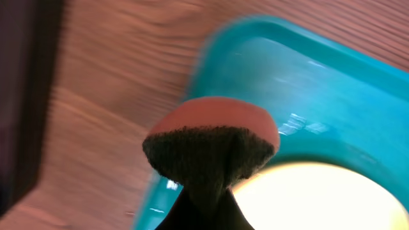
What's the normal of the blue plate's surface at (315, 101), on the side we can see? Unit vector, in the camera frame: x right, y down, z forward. x=-0.14, y=0.23, z=-0.96
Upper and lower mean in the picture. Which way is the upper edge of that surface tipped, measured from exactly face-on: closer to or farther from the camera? Closer.
